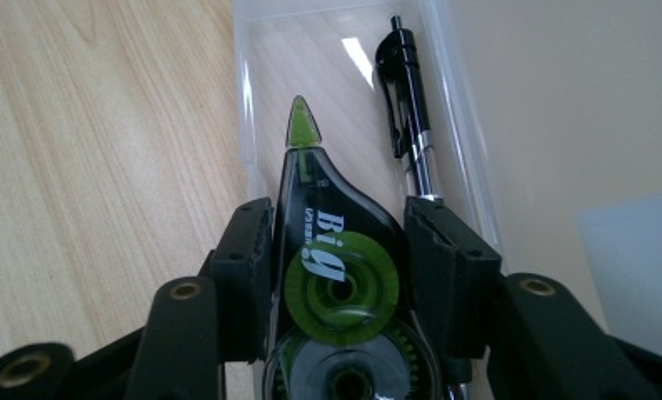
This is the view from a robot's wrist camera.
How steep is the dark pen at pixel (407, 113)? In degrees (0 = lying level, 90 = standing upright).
4 degrees

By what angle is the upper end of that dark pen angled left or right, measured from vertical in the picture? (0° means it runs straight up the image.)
Left by 11 degrees

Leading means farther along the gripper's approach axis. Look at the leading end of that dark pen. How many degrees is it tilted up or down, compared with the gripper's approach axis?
Up by 61 degrees

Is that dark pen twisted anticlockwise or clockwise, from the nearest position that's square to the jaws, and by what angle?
Anticlockwise by 8 degrees

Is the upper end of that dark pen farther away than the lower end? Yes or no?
Yes

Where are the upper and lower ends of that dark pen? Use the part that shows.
(389, 18) and (424, 201)

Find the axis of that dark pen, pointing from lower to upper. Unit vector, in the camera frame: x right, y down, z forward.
(-0.13, -0.97, 0.18)

